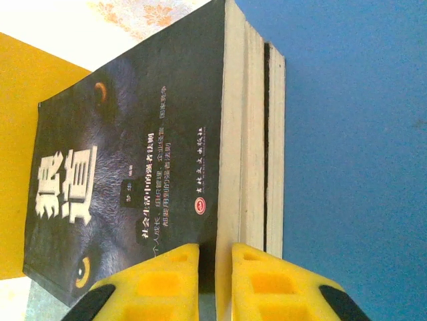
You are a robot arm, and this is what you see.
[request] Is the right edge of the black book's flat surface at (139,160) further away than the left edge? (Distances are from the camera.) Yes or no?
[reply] no
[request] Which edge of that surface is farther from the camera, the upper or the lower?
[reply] the upper edge
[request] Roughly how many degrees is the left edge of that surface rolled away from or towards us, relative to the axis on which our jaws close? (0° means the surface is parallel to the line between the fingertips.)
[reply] away from us by 39 degrees
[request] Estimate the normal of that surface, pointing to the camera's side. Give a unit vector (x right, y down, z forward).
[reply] (-0.64, -0.10, -0.76)
